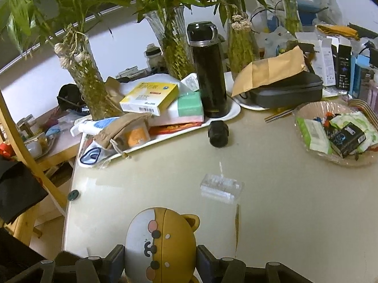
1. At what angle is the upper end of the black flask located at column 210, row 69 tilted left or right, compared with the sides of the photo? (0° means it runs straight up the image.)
left by 11 degrees
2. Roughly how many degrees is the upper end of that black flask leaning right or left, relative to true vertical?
right by 1 degree
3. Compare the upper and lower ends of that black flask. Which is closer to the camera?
the upper end
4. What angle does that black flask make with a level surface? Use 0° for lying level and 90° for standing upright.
89 degrees
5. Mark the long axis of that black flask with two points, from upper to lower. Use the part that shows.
column 199, row 21 and column 217, row 117
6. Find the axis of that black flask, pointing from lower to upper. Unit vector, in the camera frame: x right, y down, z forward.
[-0.17, -0.80, -0.58]
